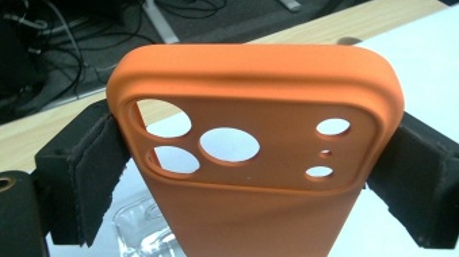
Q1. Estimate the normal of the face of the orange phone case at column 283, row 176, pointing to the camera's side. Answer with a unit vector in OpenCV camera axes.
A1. x=-0.10, y=0.73, z=-0.68

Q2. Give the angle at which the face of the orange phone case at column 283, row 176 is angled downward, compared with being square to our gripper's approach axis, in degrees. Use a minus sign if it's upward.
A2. 22

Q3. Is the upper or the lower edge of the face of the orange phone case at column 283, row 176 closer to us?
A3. the upper edge

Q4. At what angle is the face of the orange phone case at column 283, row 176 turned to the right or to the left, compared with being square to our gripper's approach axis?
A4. to the left by 8°

